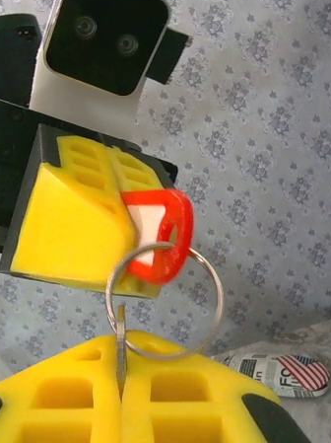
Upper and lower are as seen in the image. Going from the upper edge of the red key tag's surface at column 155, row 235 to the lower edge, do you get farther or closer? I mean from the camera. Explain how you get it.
Normal (right, down, forward): (-0.84, -0.14, -0.52)
Result: Closer.
